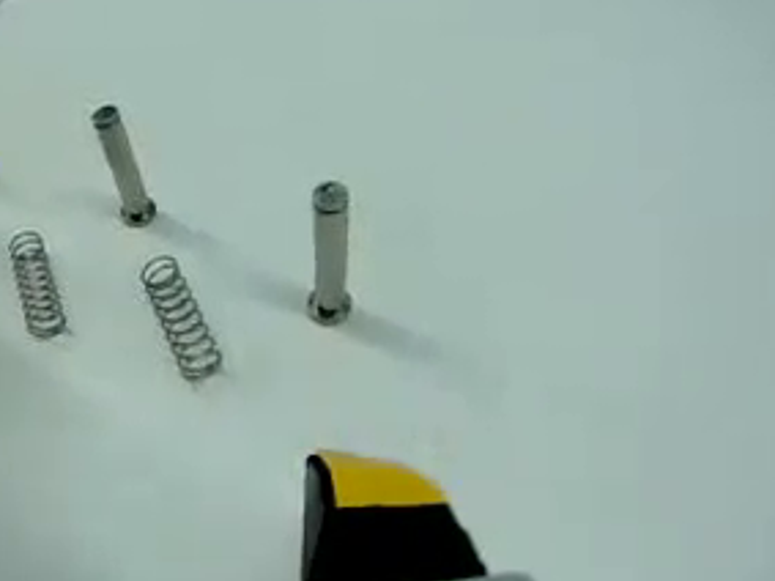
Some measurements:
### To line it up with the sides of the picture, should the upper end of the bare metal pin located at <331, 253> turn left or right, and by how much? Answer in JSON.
{"turn": "left", "degrees": 1}

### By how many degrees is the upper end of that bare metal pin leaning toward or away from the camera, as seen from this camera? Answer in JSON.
{"direction": "toward", "degrees": 51}

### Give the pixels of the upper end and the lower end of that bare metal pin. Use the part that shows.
<330, 182> and <329, 324>

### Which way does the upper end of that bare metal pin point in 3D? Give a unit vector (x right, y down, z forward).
(0.09, -0.59, -0.80)

